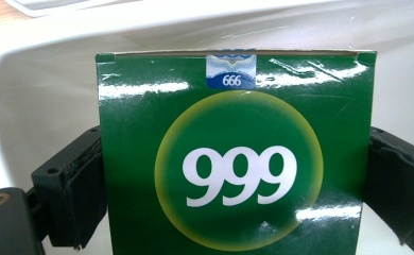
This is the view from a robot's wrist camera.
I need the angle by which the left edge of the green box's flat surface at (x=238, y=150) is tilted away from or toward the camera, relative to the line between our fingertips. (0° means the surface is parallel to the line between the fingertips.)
toward by 3°

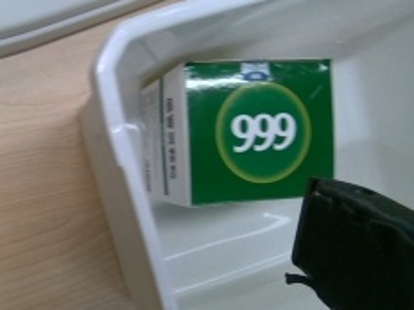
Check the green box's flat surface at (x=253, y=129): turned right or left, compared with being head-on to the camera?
right

